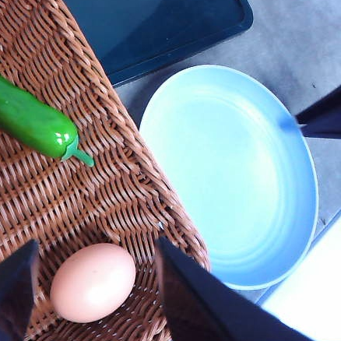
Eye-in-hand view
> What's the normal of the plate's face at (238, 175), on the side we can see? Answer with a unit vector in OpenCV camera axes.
[0.53, -0.21, -0.82]
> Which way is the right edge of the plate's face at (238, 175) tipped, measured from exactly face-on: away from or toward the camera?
Away from the camera
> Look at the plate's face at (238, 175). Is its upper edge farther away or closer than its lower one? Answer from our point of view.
Farther away
